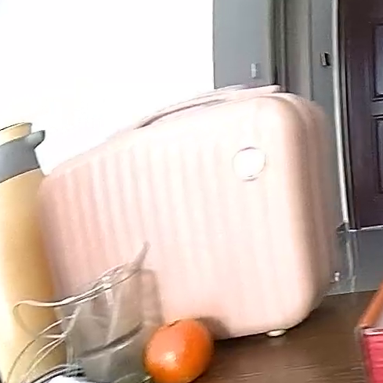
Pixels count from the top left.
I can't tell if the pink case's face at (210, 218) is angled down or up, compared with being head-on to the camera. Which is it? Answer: down
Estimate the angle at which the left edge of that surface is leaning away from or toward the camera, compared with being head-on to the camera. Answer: 21° away from the camera
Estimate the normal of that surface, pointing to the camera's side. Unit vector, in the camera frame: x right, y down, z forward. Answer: [-0.39, 0.15, -0.91]
